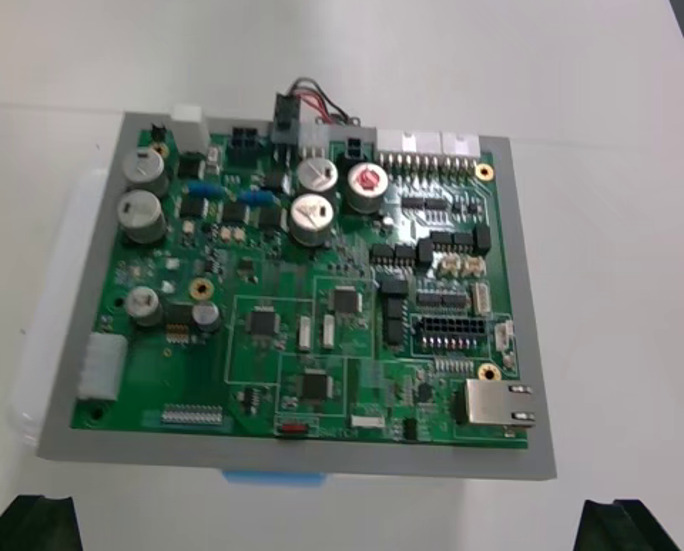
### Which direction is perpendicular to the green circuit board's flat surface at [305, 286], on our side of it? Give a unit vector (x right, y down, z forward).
x=0.07, y=-0.40, z=-0.91

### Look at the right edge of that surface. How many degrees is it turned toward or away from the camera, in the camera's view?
Away from the camera by 1 degree

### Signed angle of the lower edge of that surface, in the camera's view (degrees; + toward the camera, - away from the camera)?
22

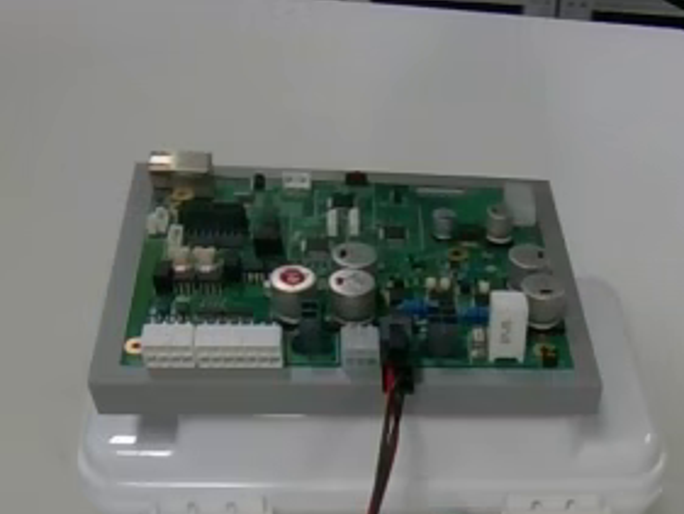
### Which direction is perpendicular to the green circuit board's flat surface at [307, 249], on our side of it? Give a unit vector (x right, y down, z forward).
x=-0.05, y=-0.85, z=-0.52

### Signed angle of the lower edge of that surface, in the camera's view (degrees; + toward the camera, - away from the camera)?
59

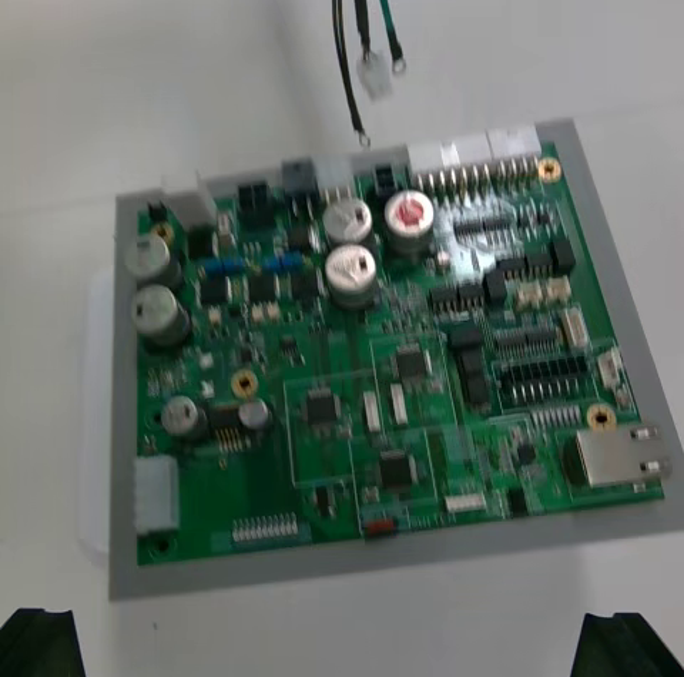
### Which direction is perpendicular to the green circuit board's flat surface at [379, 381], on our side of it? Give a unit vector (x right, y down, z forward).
x=-0.11, y=-0.34, z=-0.93

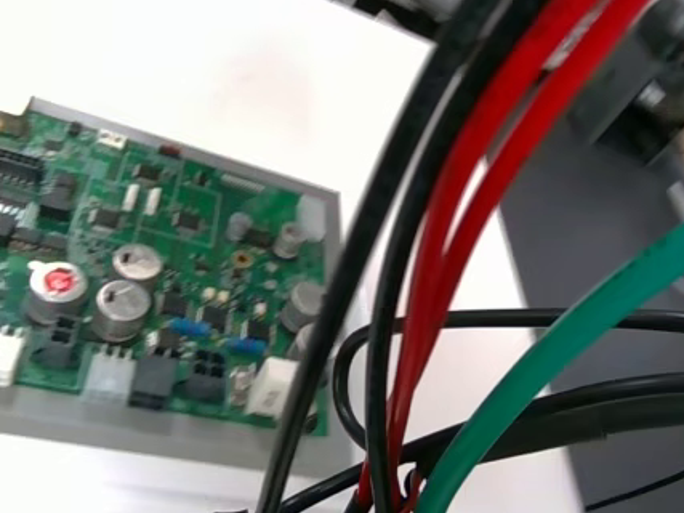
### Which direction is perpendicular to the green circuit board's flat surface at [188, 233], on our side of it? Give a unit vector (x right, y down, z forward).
x=0.33, y=-0.65, z=-0.69

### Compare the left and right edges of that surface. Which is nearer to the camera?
The left edge

